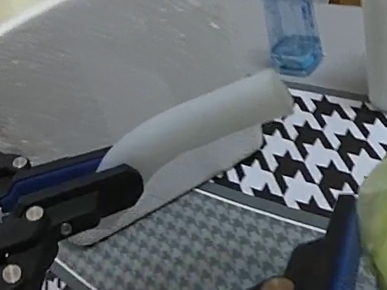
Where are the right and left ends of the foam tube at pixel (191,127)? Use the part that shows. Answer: (287,85) and (98,170)
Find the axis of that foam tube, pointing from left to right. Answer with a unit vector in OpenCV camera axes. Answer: x=0.81, y=-0.34, z=-0.47
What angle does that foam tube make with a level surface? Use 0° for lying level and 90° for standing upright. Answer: 16°
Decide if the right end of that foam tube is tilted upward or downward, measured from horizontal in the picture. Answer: up
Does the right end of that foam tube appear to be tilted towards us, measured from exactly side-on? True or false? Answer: true
